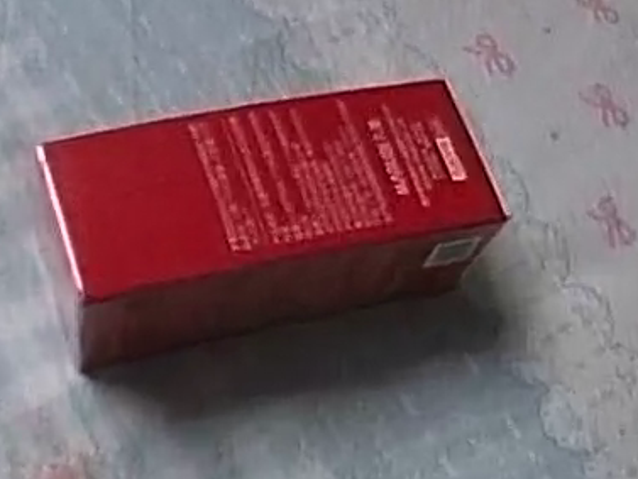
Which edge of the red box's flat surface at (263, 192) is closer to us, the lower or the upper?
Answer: The lower edge
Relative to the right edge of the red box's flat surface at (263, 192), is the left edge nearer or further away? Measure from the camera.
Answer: Nearer
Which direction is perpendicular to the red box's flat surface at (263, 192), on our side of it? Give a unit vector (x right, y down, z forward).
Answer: x=0.24, y=-0.45, z=-0.86
